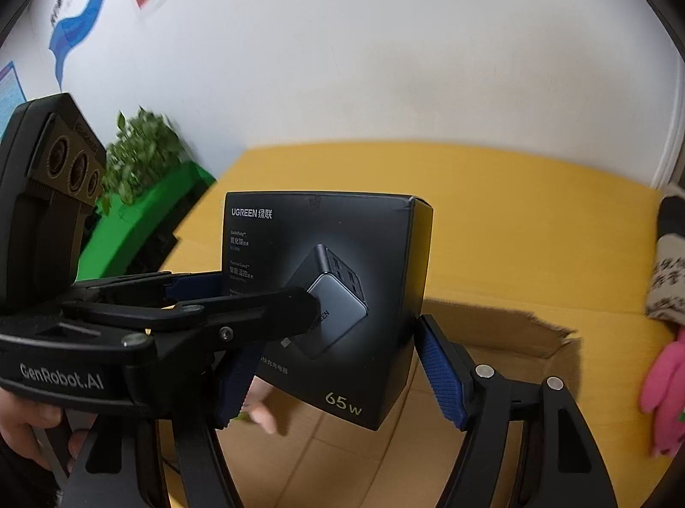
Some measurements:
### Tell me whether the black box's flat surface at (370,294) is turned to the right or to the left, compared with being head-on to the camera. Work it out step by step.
Normal (right, down, forward): x=-0.42, y=0.02, z=-0.91
Result: left

